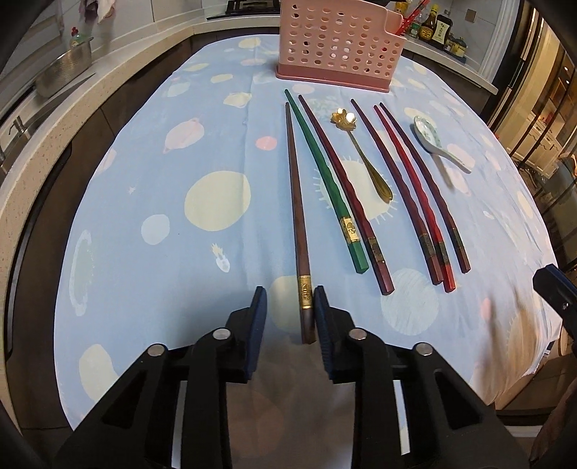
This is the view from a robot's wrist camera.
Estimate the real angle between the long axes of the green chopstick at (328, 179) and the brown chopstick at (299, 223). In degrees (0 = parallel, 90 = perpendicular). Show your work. Ends: lower (364, 273); upper (285, 90)
Axis, upper to lower (right, down, forward): [0.21, 0.86, -0.46]
Other ends: upper (287, 102); lower (309, 344)
Other axis, lower to upper: [-0.05, -0.88, 0.47]
Result: 9 degrees
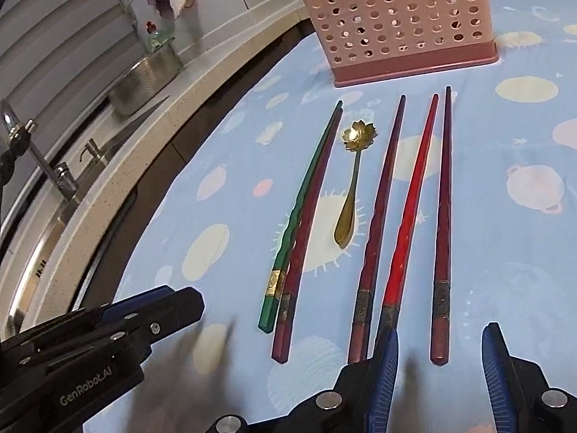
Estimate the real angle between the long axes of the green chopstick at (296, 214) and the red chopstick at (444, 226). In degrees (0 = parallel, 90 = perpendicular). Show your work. Ends: lower (263, 332); upper (341, 100)
Axis, upper to lower (right, down, forward): [-0.27, 0.75, -0.61]
Other ends: upper (448, 87); lower (439, 365)
Other axis, lower to upper: [0.30, -0.76, 0.58]
Result: 2 degrees
